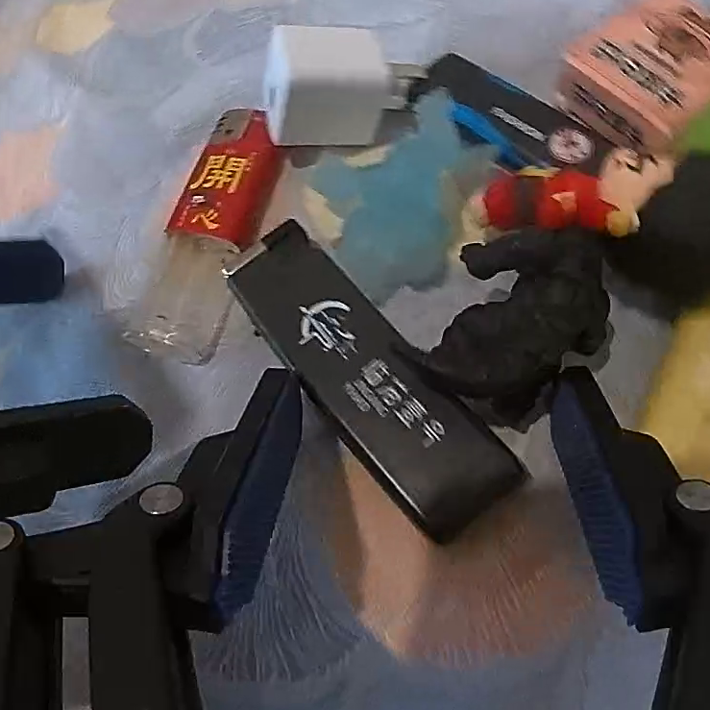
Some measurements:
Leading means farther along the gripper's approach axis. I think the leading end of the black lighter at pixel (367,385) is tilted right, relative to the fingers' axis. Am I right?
no
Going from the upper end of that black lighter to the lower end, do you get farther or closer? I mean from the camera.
closer
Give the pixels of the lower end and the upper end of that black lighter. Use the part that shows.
(488,517) and (252,247)
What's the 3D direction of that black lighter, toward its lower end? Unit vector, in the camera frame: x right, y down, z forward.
[0.60, 0.69, -0.41]
